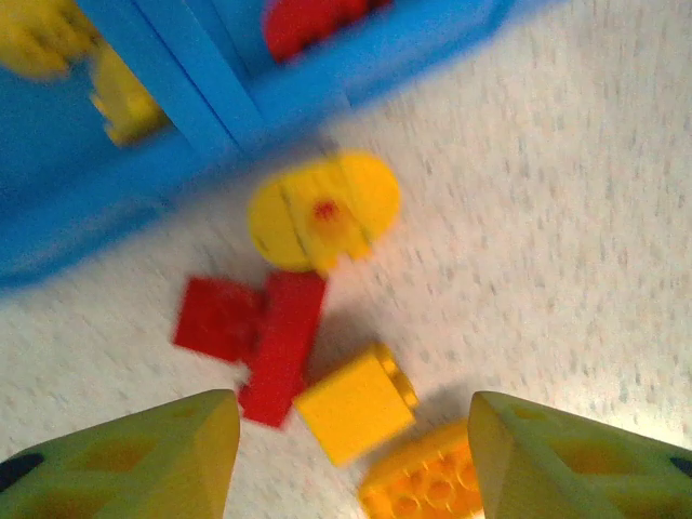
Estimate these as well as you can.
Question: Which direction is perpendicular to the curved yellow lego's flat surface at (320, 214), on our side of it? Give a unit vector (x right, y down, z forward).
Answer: x=-0.04, y=0.01, z=-1.00

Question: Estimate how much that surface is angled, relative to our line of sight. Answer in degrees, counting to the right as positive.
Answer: -6

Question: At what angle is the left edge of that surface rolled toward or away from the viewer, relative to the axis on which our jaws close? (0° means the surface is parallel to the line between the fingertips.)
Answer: away by 1°

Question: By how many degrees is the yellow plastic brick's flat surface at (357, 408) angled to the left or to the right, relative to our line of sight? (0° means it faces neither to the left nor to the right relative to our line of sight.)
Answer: 0°

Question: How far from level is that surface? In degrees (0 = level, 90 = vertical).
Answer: 1°

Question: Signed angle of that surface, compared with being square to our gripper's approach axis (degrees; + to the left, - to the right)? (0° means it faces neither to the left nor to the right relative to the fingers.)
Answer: 0

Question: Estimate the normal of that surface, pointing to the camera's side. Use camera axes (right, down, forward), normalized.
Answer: x=-0.03, y=-0.01, z=-1.00

